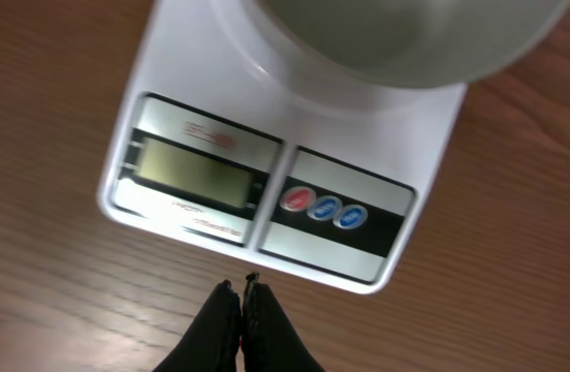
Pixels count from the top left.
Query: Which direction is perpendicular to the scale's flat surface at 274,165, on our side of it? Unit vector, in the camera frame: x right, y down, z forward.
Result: [0.21, 0.18, -0.96]
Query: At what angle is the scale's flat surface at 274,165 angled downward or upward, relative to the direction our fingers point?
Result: 16 degrees up
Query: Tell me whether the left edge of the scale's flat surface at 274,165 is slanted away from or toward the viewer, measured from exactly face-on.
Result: toward
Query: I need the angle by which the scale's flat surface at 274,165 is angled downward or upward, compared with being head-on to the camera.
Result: 7 degrees down
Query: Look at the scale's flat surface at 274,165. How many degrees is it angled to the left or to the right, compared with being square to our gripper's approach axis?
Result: 6 degrees right
